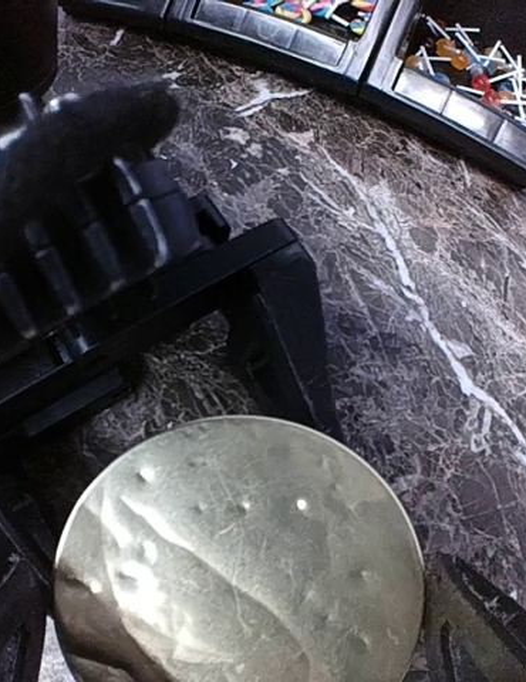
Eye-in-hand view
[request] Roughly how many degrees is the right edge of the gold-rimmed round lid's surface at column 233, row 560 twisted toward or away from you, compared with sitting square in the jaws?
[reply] 0 degrees
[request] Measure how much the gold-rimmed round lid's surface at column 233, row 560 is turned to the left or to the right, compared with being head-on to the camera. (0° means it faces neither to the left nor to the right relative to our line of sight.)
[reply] 0 degrees
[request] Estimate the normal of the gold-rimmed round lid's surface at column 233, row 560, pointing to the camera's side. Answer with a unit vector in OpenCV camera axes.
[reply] [0.05, -0.44, -0.89]
